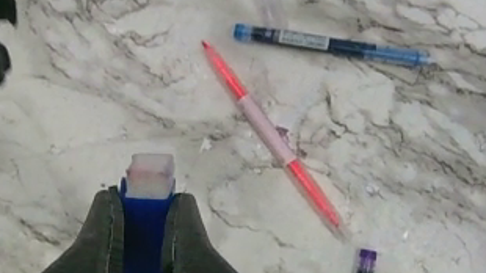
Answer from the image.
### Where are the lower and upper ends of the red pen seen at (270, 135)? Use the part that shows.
(339, 231) and (202, 43)

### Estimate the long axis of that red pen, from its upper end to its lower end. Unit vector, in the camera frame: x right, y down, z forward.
[0.57, 0.80, -0.19]

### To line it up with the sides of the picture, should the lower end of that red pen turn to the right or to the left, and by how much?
Turn it 36° left

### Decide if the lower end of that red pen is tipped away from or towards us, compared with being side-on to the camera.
Towards

